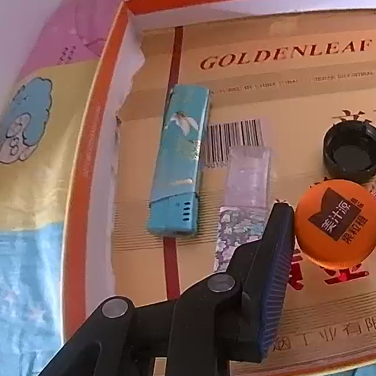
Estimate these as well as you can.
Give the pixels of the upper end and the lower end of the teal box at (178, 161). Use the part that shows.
(192, 84) and (169, 238)

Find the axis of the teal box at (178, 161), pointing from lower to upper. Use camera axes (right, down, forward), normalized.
x=0.12, y=-0.90, z=0.42

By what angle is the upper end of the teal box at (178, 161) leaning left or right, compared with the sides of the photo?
9° right.

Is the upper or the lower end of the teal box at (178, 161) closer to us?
Lower.

